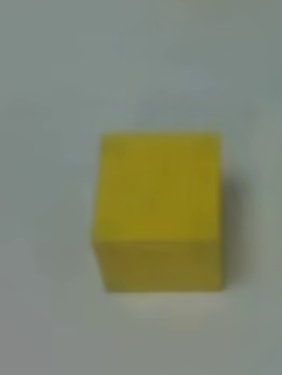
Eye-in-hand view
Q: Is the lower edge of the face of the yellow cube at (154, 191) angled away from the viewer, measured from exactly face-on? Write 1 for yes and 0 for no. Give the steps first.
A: Normal (right, down, forward): [-0.06, -0.47, -0.88]
Result: 0
